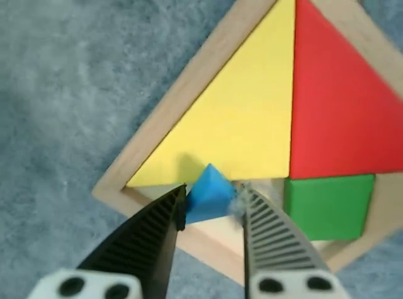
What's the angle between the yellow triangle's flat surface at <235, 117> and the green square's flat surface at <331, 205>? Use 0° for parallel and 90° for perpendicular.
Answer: 2°
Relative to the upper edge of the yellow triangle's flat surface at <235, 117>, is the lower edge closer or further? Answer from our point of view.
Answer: further
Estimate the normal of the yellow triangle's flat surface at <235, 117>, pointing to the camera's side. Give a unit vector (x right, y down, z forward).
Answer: [-0.03, 0.46, -0.89]
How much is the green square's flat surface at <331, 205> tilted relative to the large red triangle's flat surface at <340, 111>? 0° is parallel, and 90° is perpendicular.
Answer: 1°
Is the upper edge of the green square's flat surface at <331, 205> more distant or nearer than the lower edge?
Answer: nearer
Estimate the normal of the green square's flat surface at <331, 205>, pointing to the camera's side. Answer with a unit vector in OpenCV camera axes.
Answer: [-0.01, 0.44, -0.90]
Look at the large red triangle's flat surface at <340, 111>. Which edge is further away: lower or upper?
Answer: lower
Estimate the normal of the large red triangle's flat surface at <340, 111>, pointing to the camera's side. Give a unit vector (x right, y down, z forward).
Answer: [-0.02, 0.45, -0.89]
